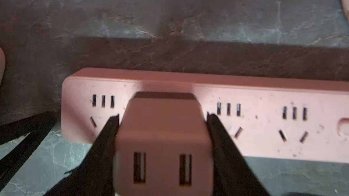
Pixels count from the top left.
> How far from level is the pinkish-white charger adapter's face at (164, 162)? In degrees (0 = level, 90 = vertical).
7 degrees
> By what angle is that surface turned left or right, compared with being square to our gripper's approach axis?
Left by 6 degrees
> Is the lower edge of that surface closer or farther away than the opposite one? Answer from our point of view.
Farther away
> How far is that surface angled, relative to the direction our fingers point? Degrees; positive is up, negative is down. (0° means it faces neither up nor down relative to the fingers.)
31
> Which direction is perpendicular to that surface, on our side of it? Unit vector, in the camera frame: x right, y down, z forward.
[-0.01, 0.28, -0.96]
